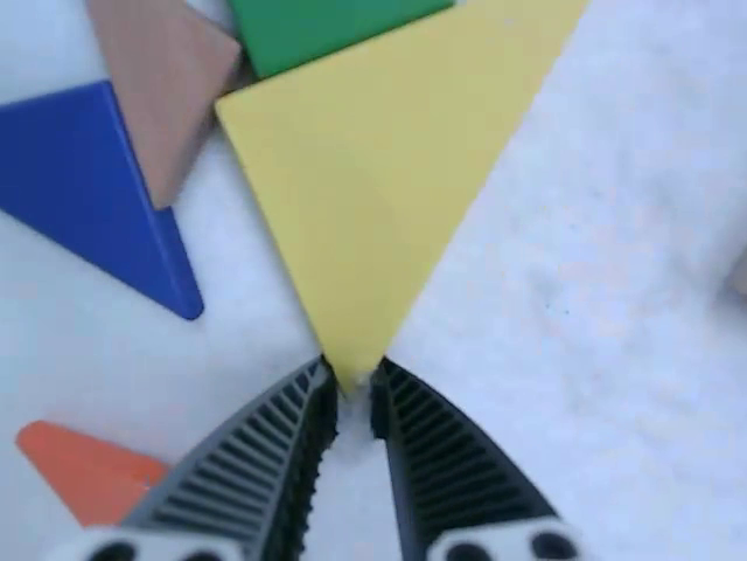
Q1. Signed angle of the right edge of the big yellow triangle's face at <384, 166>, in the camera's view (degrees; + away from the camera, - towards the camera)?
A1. 3

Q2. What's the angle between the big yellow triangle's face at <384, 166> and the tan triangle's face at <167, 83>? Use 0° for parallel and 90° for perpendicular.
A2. 8 deg

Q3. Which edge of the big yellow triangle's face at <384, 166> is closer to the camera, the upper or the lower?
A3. the upper edge

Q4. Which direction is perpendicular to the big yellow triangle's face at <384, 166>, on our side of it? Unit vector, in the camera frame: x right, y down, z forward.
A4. x=0.04, y=0.40, z=-0.92

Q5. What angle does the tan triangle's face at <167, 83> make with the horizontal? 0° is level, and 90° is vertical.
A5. 3 deg

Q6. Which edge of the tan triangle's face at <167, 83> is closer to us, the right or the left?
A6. the right edge

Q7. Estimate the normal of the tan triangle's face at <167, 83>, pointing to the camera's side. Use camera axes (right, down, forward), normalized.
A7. x=-0.09, y=0.34, z=-0.94

